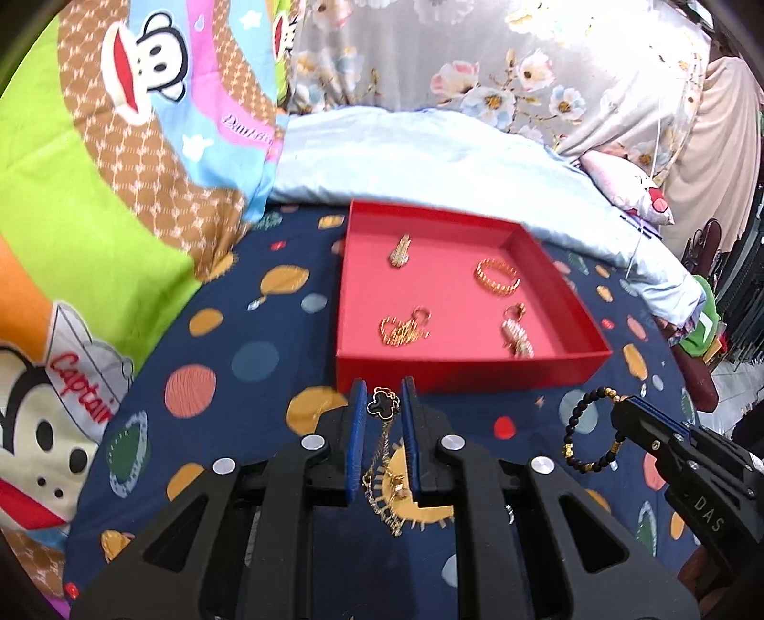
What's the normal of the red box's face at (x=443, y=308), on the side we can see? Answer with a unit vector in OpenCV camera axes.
x=0.11, y=-0.70, z=-0.70

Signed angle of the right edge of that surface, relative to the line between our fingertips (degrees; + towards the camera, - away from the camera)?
-6

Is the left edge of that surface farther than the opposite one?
No.

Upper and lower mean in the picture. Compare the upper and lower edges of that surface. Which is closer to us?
Lower.

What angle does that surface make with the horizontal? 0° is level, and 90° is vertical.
1 degree.

